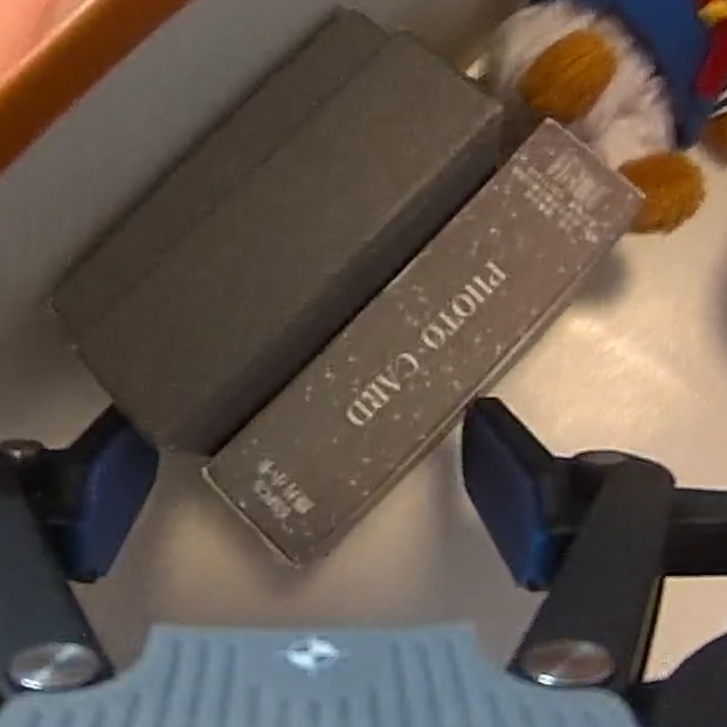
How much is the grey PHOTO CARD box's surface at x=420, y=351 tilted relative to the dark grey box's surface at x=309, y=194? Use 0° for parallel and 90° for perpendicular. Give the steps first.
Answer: Normal (right, down, forward): (0.11, -0.02, -0.99)
Other normal: (-0.02, -0.15, -0.99)
Result: 10 degrees
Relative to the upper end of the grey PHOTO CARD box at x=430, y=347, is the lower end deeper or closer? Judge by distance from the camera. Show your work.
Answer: Ends: lower x=256, y=532; upper x=596, y=154
Axis, upper to lower (right, down, forward): (-0.67, 0.73, -0.08)
Result: closer
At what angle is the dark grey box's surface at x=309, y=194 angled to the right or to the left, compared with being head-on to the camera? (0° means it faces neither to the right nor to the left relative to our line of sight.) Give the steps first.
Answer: Normal (right, down, forward): (-0.02, -0.15, -0.99)
Result: 5 degrees to the left
